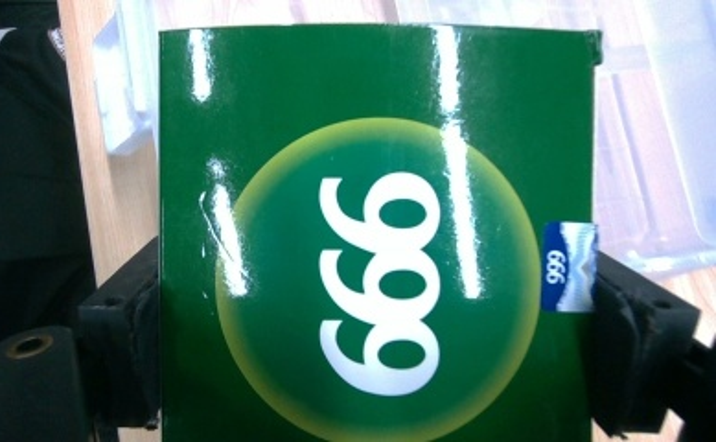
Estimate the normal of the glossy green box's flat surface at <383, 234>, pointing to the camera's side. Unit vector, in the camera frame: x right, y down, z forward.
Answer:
(0.09, 0.04, -1.00)
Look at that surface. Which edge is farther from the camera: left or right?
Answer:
right
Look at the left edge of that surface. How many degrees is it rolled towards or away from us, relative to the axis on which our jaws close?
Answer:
0°
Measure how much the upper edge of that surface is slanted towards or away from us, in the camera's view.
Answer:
4° towards
